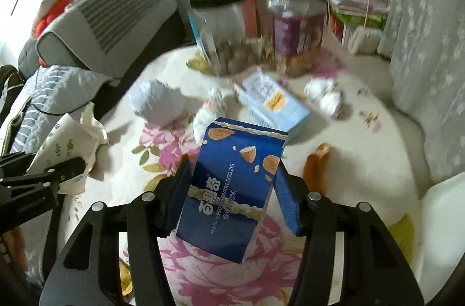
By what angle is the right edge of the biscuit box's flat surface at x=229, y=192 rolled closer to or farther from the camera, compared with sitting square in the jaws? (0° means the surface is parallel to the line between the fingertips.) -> 15 degrees closer.
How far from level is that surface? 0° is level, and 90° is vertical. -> 18 degrees.
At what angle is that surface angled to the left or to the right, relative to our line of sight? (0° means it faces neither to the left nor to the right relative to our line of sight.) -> 16 degrees left.
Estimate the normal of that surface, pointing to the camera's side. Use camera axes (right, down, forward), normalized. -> (-0.25, -0.14, -0.96)
